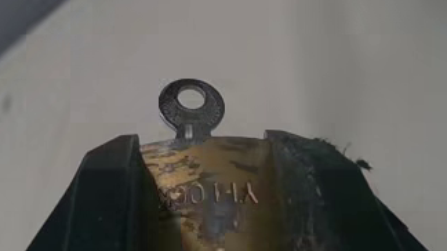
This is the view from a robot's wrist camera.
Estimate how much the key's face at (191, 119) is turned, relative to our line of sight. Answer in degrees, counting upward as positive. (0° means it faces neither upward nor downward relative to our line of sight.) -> 25
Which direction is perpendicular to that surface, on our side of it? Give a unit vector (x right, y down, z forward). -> (0.04, -0.41, -0.91)
